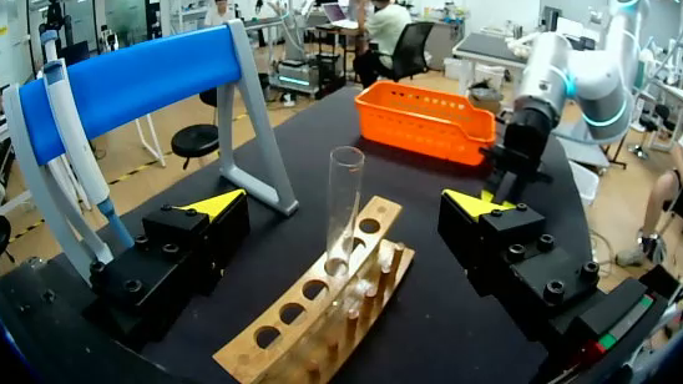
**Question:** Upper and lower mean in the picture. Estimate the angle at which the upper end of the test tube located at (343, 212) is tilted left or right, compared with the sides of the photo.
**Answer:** right by 7 degrees

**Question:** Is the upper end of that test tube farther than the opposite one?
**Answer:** no

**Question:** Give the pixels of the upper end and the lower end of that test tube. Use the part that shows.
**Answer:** (351, 146) and (335, 276)

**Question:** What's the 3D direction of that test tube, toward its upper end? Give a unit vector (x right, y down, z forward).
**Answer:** x=0.07, y=-0.72, z=-0.69

